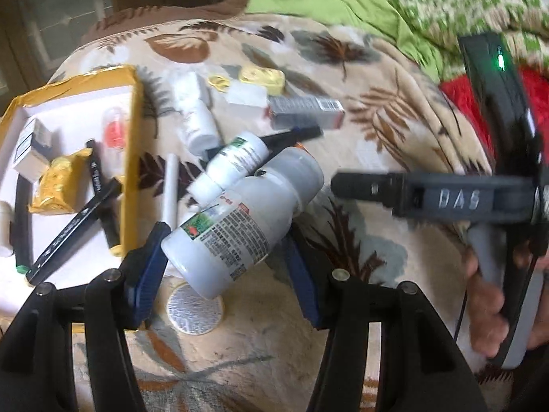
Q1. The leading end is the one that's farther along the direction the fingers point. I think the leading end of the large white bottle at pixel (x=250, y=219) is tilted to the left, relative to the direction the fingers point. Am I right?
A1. No.

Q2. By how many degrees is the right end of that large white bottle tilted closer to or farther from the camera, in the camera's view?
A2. Farther by 23 degrees.

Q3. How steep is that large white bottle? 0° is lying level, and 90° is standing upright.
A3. 0 degrees.

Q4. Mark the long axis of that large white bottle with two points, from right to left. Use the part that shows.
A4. (x=313, y=158) and (x=182, y=276)

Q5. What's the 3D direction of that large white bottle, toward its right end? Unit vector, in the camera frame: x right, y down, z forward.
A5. (0.65, -0.62, 0.45)

